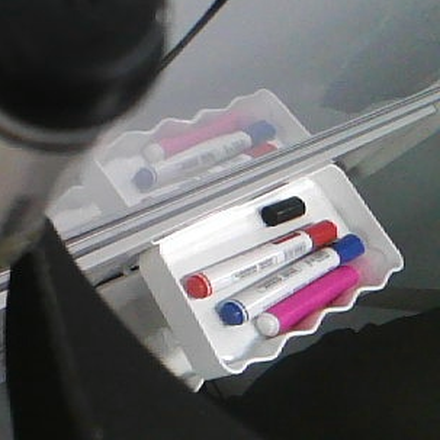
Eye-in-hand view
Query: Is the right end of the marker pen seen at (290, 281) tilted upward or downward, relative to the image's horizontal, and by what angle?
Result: 29° upward
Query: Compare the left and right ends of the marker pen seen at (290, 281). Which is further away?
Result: the right end
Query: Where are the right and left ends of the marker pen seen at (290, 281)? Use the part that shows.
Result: (362, 241) and (221, 319)
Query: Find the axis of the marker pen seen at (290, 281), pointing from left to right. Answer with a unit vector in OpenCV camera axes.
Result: x=0.63, y=-0.31, z=0.71
